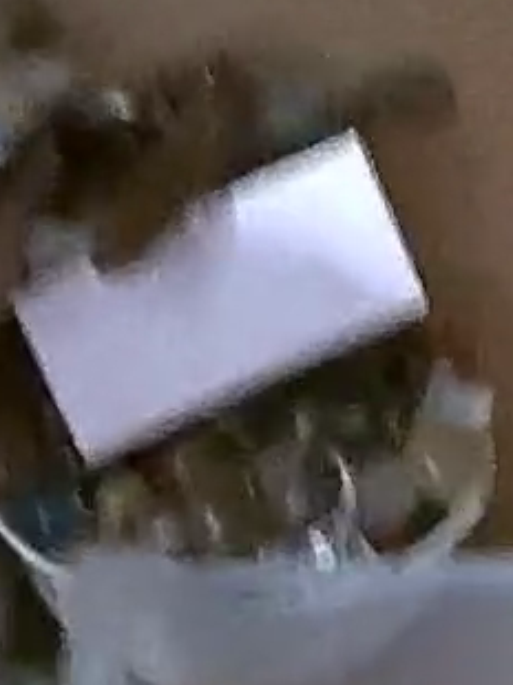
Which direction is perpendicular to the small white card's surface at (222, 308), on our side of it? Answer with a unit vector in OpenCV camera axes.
x=-0.02, y=0.20, z=-0.98
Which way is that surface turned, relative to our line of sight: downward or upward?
down
